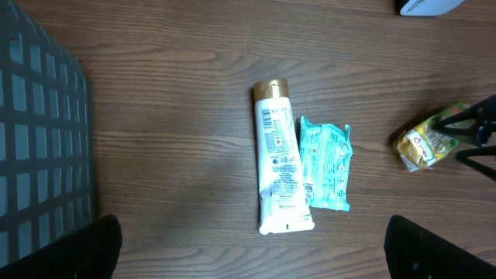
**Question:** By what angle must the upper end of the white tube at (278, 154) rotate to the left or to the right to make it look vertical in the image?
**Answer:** turn it 7 deg right

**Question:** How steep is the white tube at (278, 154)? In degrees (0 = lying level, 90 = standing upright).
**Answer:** 5 deg

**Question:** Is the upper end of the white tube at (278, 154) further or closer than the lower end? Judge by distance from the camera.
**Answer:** closer

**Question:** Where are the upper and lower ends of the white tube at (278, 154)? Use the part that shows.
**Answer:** (269, 80) and (288, 232)

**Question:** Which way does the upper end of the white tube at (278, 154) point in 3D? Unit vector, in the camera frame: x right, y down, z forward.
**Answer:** x=-0.13, y=-0.99, z=-0.07

